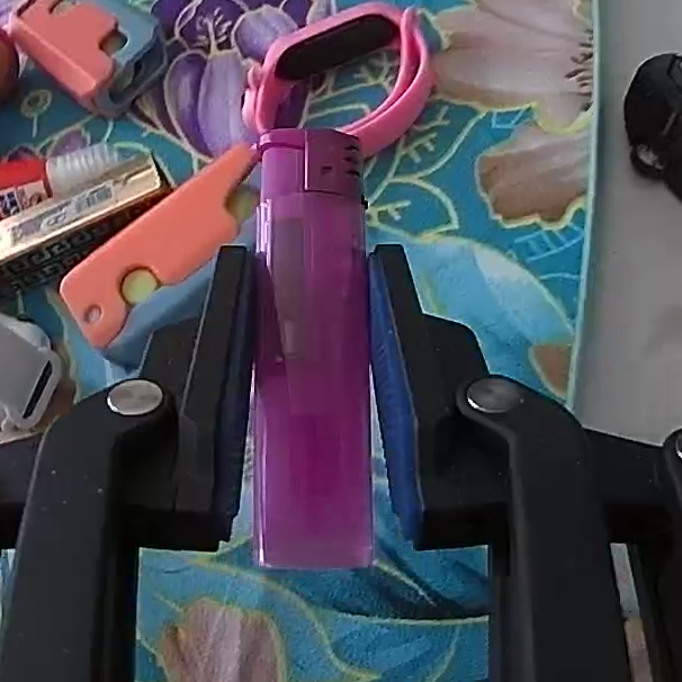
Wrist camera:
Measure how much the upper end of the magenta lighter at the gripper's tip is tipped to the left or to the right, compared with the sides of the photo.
0 degrees
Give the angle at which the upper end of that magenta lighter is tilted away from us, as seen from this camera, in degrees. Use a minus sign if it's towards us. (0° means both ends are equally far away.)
5
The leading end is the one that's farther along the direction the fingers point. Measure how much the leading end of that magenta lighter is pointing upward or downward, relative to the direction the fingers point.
49 degrees up
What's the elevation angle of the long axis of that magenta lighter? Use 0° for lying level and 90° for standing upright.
13 degrees
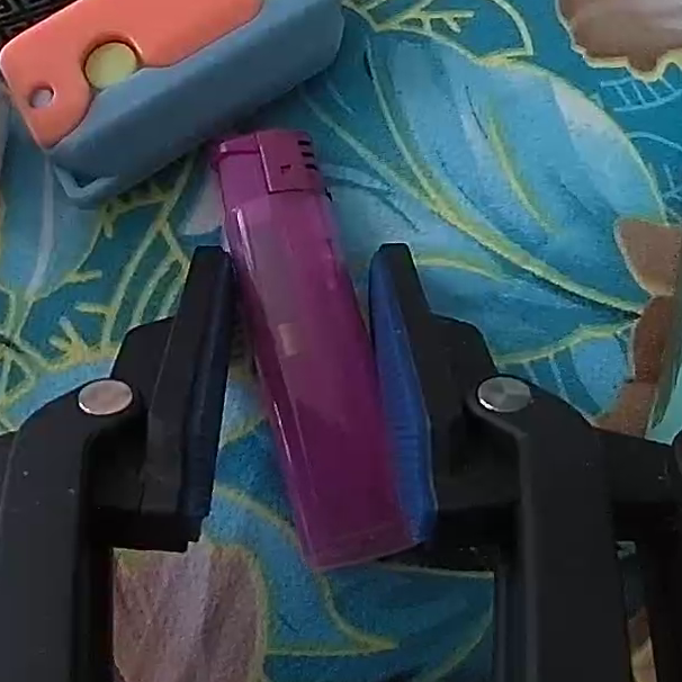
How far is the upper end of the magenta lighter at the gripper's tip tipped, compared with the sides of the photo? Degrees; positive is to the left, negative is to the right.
12
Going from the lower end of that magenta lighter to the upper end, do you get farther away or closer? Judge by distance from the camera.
farther away
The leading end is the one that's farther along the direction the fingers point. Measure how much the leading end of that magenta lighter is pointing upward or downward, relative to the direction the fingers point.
45 degrees up
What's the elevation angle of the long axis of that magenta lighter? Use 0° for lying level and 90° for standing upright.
0 degrees
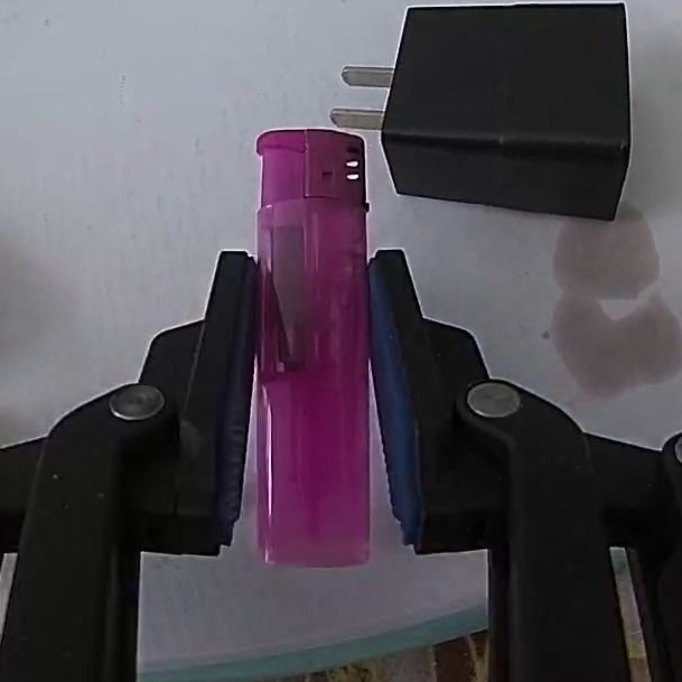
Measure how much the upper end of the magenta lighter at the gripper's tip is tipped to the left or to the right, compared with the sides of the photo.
1 degree right
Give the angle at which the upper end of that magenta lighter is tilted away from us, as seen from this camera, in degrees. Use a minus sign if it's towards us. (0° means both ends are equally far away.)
-1
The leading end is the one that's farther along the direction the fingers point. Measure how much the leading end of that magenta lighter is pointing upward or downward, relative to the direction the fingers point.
55 degrees up
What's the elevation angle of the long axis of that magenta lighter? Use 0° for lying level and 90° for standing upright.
16 degrees
